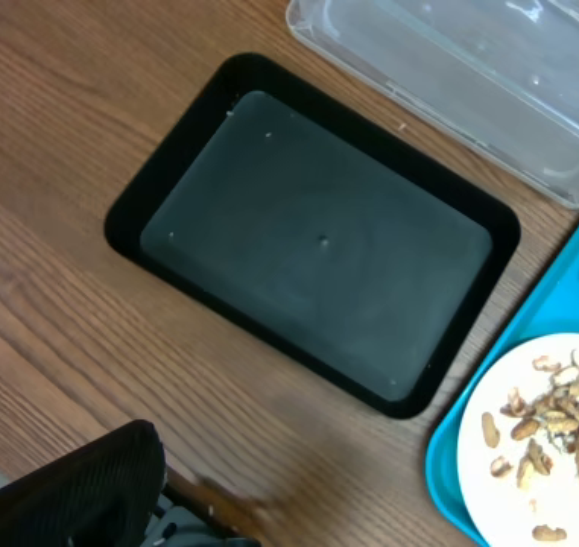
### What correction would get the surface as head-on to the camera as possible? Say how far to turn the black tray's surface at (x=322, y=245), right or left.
Turn it right by 2 degrees

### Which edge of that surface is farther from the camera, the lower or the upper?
The upper edge

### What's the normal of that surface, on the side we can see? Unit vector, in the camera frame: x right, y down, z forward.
[-0.09, -0.17, -0.98]

